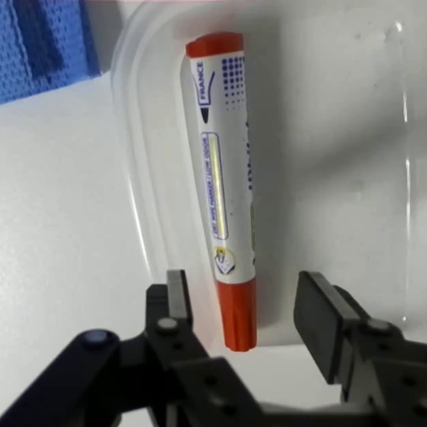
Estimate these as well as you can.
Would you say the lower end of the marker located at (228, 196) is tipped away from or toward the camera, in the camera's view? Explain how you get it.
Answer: Ends: lower (241, 351); upper (214, 33)
Axis, upper to lower (right, down, forward): [0.10, 0.93, 0.34]
Result: away from the camera
